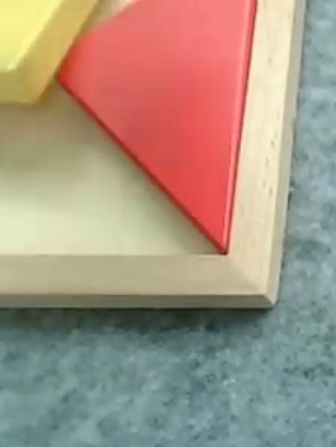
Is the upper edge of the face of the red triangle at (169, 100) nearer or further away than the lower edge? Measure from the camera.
Further away.
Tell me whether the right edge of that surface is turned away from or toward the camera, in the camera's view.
Toward.
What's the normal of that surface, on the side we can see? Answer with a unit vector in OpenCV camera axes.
(-0.37, -0.43, -0.82)
